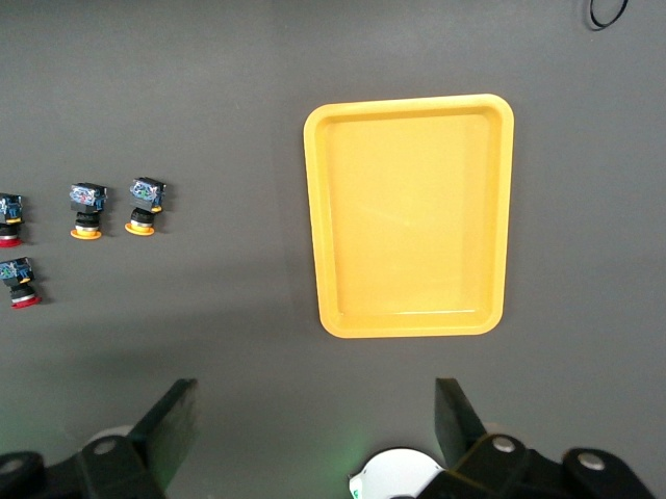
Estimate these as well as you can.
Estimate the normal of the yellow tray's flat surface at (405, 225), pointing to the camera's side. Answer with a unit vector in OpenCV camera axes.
x=-0.08, y=0.30, z=-0.95
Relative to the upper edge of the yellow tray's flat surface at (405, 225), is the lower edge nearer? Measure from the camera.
No
